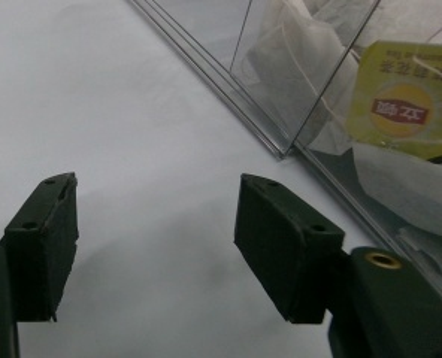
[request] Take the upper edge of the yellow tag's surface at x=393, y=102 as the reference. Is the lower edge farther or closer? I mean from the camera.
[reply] Farther.
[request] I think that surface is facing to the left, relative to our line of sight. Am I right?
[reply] Yes.
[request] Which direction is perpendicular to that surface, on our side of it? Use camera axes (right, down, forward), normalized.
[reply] (-0.77, 0.32, -0.56)
